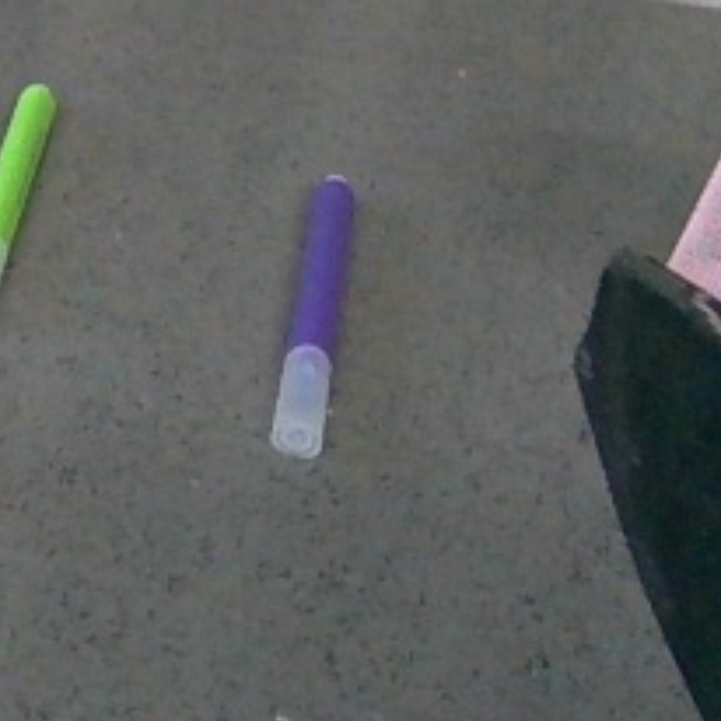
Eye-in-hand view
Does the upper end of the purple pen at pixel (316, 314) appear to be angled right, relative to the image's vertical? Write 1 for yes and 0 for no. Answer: 1
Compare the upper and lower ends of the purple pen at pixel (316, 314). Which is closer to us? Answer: The lower end.
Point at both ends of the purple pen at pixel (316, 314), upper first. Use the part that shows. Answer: (339, 176) and (293, 456)
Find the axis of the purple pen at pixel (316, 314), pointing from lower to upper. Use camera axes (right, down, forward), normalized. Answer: [0.10, -0.68, 0.72]
